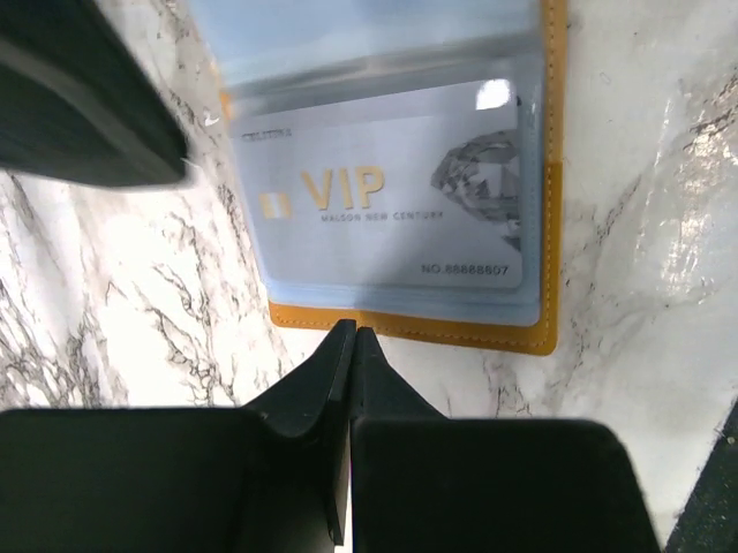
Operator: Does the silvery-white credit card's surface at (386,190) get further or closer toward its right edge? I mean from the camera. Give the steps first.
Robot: Normal (right, down, forward): (-0.40, 0.40, -0.82)
Result: Closer.
